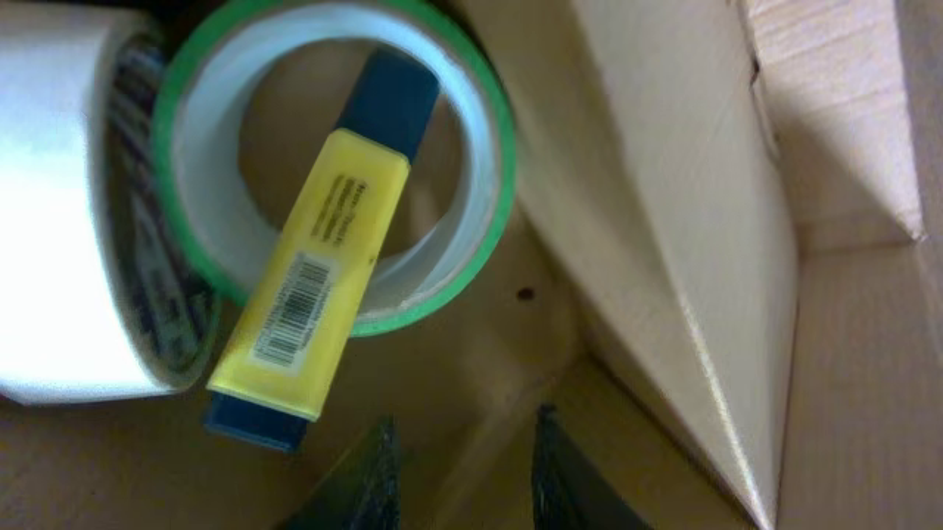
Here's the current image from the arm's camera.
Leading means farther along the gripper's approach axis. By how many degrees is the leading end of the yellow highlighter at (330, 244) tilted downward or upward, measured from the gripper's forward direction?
41 deg upward

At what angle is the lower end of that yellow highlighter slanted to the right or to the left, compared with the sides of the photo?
23 deg to the left

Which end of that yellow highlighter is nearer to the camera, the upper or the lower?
the lower end

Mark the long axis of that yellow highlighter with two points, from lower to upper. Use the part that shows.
(247, 440) and (410, 59)

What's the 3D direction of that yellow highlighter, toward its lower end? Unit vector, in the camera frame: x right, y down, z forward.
x=-0.26, y=0.88, z=-0.39

